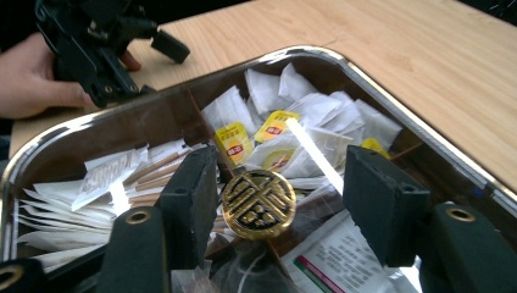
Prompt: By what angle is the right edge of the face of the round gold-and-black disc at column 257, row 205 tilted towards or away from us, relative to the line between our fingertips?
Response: 4° towards us.

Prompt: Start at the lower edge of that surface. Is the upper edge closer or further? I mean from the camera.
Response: Further.

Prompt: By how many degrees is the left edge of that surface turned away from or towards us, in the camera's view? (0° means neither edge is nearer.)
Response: 3° away from us.

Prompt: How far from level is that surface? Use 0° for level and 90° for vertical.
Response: 2°.

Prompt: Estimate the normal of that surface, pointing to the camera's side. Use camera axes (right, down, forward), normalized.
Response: (-0.05, -0.58, -0.81)

